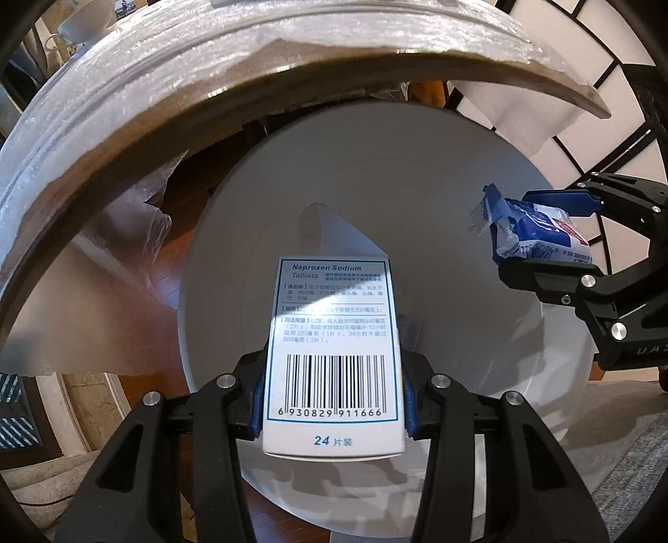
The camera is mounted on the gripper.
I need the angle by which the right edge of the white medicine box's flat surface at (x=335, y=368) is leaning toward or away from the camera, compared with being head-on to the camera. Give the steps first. Normal (right, down, forward): x=0.03, y=-0.55, z=-0.84
Result: Away from the camera by 2°.
